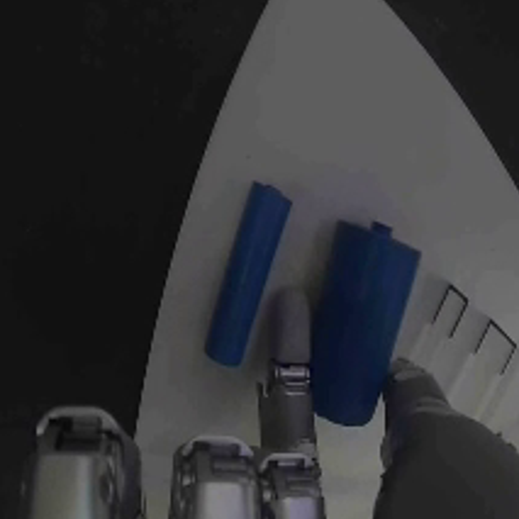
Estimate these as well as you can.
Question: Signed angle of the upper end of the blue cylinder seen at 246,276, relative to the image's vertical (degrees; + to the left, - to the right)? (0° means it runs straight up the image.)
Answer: -16

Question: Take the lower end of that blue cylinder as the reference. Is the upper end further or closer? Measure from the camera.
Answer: closer

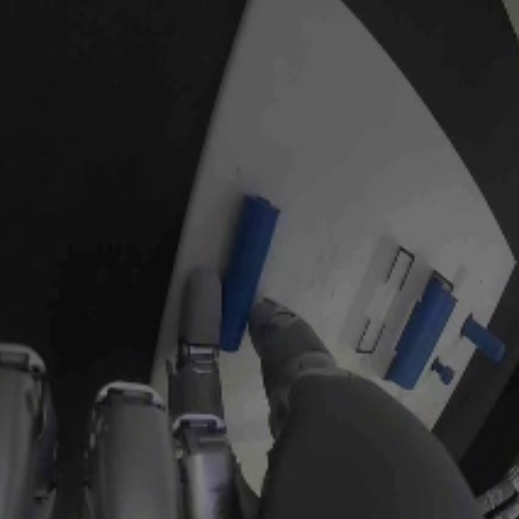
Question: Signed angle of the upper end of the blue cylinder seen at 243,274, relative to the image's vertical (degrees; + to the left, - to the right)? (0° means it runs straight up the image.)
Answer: -14

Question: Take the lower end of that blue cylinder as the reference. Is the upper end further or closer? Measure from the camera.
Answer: closer

